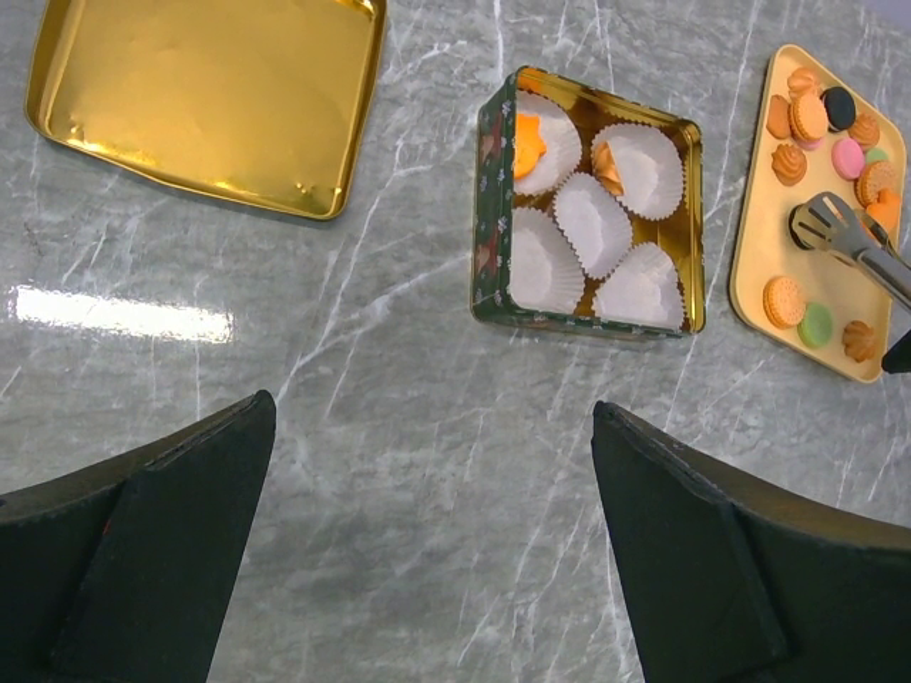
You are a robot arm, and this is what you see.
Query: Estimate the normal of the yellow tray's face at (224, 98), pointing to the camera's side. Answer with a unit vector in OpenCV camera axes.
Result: [0.40, -0.11, -0.91]
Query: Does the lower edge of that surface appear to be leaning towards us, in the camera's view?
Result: Yes.
